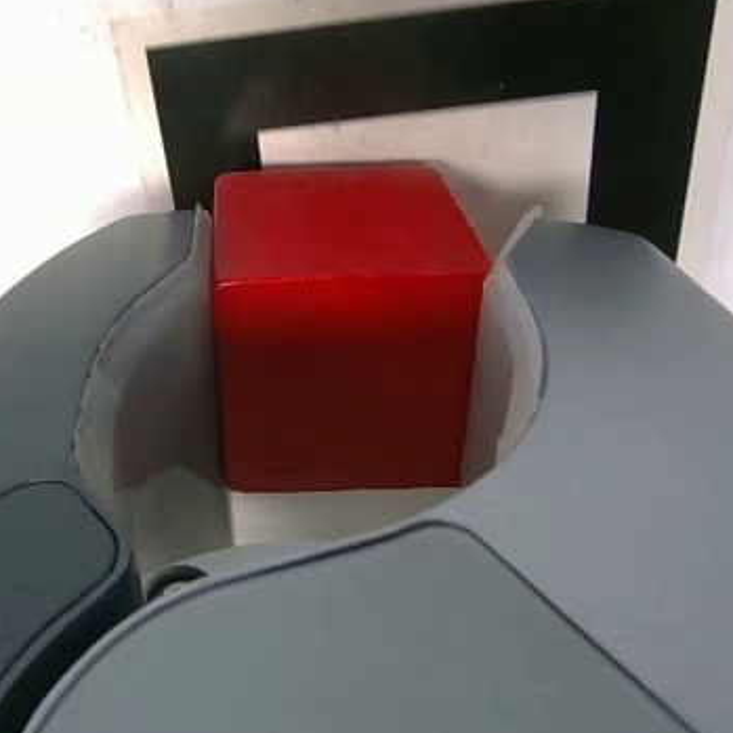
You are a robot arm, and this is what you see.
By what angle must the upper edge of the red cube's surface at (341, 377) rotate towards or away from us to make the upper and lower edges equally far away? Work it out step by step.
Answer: Normal (right, down, forward): [0.12, 0.49, -0.87]
Result: turn it away from us by 30 degrees
